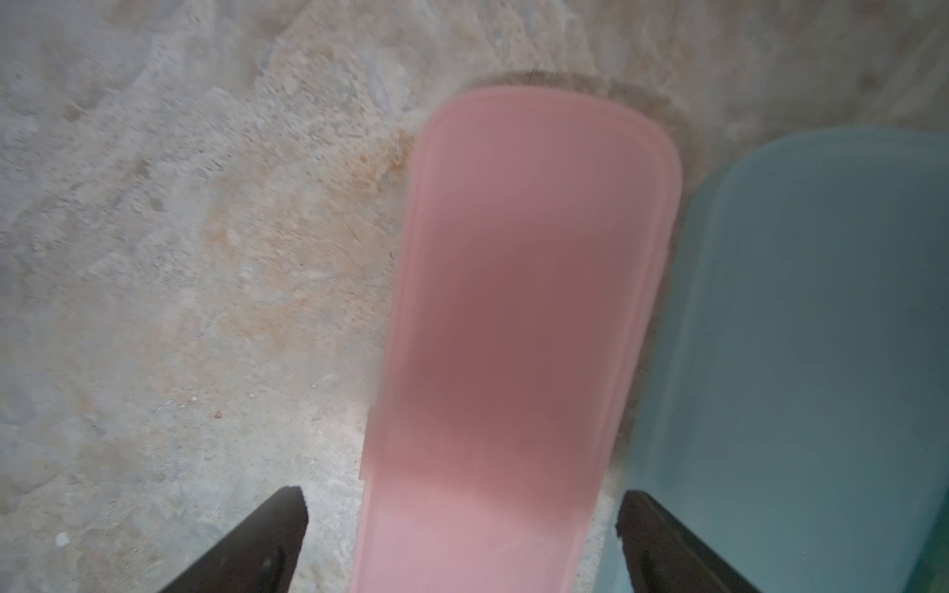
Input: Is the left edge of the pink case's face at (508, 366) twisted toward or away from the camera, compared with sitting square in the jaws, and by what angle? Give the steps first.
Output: Normal (right, down, forward): (-0.10, 0.09, -0.99)
Line between the fingertips: (1.00, 0.01, 0.03)
Result: 8° away.
